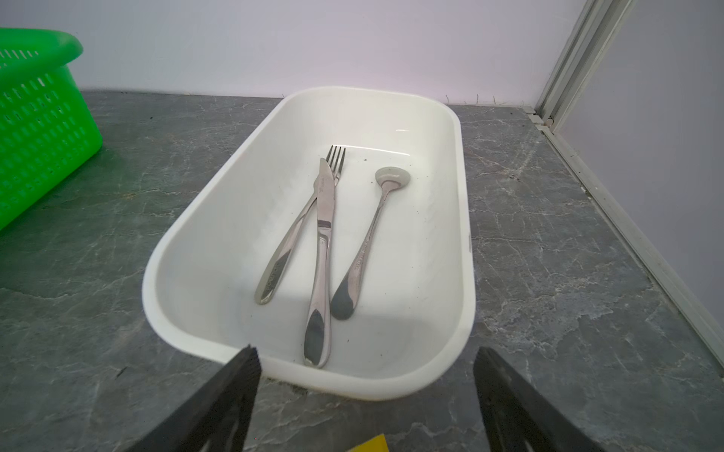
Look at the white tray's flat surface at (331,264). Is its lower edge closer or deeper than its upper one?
Closer
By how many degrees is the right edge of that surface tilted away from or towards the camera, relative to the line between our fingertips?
Away by 1 deg
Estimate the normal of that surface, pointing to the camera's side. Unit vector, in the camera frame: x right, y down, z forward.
x=0.02, y=-0.64, z=-0.77
